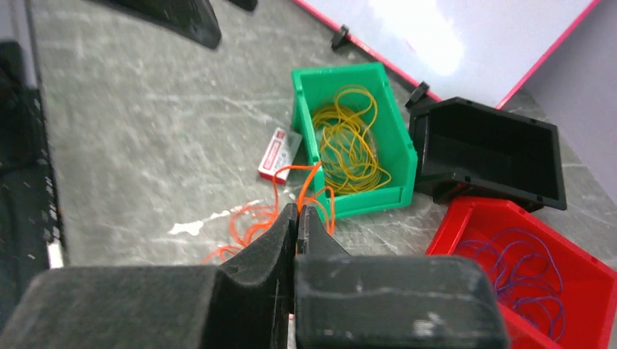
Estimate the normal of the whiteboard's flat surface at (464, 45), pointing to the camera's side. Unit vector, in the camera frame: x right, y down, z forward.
(-0.39, 0.06, -0.92)
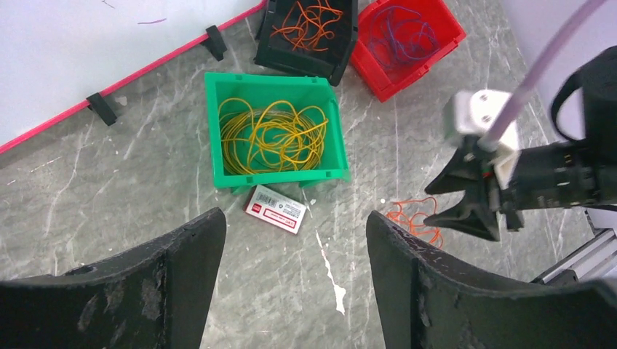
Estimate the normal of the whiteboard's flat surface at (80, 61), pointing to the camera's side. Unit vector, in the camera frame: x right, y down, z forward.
(0.65, 0.38, -0.66)
